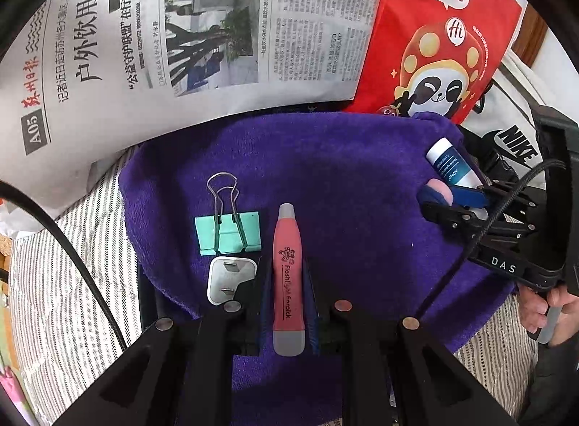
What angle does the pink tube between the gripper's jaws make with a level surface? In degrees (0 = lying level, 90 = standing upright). 2°
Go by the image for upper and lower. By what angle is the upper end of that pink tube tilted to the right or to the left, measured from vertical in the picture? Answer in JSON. {"direction": "left", "degrees": 2}
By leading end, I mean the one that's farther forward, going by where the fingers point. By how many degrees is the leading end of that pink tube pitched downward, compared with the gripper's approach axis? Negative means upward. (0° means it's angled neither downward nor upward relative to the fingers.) -45
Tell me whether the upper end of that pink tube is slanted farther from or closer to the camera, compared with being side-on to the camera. farther
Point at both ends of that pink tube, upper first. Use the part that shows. 286,203 and 291,356
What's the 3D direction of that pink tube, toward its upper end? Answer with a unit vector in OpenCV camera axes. [-0.04, -0.88, 0.48]
